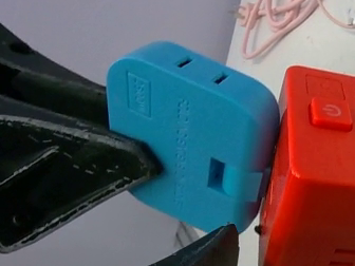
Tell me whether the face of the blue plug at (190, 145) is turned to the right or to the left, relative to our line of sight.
left
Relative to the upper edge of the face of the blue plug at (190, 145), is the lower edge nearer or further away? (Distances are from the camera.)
further away
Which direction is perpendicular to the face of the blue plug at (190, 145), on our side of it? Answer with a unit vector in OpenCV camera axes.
x=-0.54, y=0.45, z=-0.71
